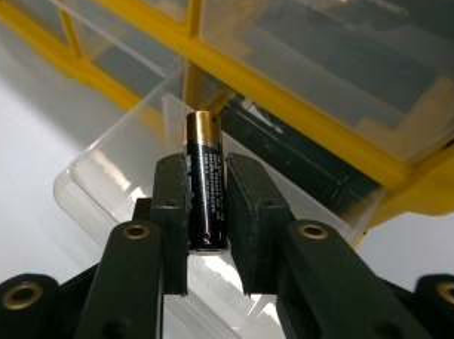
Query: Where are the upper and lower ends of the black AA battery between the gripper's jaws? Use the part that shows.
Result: (201, 111) and (210, 253)
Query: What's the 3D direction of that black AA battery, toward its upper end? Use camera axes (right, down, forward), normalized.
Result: (-0.09, -0.93, 0.35)
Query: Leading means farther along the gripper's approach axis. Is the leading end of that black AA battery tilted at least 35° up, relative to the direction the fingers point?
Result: yes
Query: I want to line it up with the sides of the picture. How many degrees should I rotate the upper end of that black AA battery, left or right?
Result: turn it right by 4°
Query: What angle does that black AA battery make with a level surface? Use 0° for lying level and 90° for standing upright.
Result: 5°
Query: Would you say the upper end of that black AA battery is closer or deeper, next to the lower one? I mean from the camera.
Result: deeper
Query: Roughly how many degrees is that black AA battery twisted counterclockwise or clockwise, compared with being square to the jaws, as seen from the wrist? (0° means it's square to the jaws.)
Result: counterclockwise by 3°
